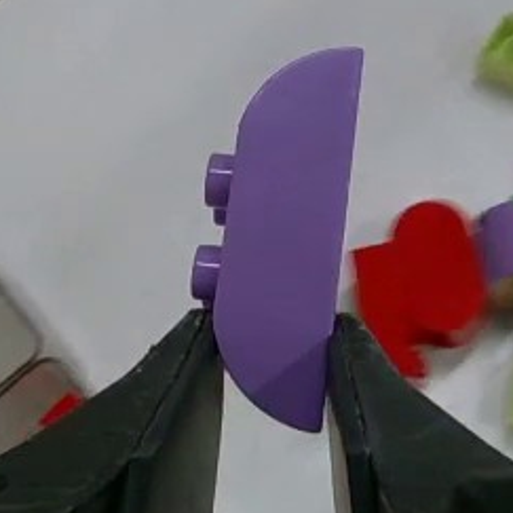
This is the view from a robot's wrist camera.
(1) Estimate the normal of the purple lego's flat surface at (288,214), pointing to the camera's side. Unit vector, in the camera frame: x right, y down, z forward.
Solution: [-0.10, -0.15, -0.98]
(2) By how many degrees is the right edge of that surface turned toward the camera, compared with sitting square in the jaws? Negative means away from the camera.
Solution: 2
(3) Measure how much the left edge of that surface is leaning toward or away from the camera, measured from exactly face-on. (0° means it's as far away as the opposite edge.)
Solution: away by 4 degrees
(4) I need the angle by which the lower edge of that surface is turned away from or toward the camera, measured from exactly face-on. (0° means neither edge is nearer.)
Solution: toward by 11 degrees
